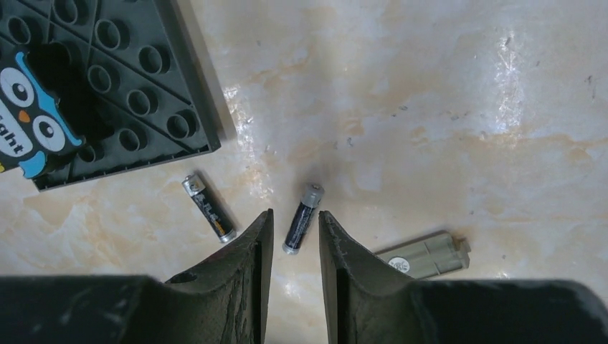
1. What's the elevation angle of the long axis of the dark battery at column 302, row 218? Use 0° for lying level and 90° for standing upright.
7 degrees
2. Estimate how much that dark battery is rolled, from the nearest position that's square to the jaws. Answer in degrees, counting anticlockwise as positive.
-21
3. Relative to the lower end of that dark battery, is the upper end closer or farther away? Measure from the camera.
Closer
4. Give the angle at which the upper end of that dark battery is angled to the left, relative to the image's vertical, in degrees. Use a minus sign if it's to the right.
-21
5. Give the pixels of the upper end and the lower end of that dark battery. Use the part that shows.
column 316, row 184 and column 289, row 254
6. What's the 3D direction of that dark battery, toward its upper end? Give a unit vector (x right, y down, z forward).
[0.33, -0.89, -0.31]
